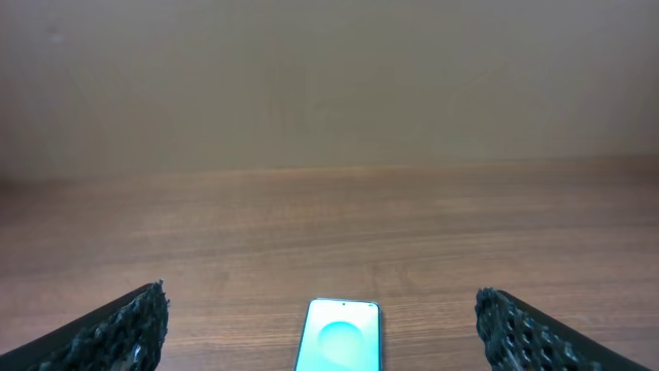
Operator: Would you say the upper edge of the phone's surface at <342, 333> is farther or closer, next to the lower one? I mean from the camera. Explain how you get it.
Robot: Normal (right, down, forward): (-0.05, -0.86, -0.51)
Result: Farther.
